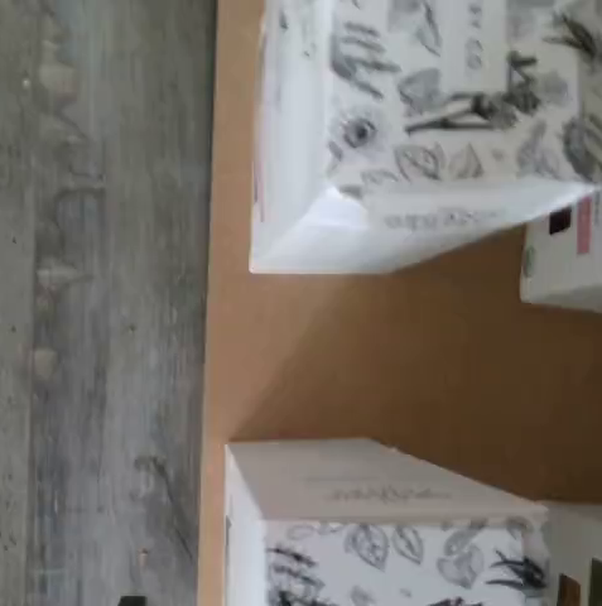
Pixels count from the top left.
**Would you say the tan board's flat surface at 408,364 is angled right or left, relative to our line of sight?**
Right

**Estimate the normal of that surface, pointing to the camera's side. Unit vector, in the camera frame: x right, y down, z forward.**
[0.11, -0.08, -0.99]

